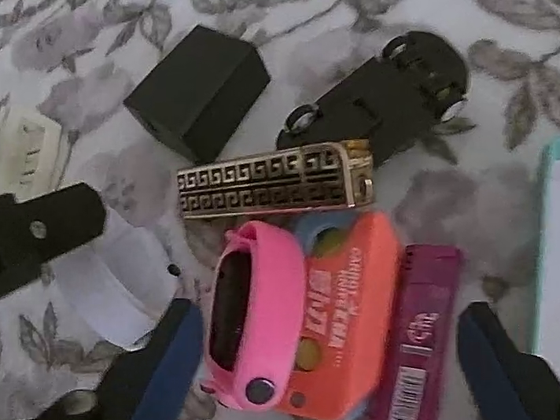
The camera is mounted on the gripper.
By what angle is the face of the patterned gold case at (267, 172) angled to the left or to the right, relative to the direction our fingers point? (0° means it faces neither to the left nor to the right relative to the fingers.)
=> To the left by 35°.
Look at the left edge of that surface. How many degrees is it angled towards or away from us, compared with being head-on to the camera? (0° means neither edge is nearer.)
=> Away from us by 41°.
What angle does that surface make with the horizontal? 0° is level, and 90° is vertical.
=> 36°.
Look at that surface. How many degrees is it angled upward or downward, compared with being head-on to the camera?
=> Downward by 8°.
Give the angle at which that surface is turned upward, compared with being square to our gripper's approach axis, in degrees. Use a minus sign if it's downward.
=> 6
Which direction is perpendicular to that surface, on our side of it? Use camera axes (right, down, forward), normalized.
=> [-0.64, 0.17, -0.75]
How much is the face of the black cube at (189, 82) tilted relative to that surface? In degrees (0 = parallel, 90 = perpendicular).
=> 41°.
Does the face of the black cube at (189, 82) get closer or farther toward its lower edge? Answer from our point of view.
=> Closer.
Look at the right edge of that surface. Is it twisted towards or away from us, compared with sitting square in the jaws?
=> Towards us.
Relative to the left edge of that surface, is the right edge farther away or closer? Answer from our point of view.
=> Closer.
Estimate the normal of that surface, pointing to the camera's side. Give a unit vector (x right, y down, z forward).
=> [-0.25, -0.40, -0.88]
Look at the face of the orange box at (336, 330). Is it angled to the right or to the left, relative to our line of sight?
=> To the left.
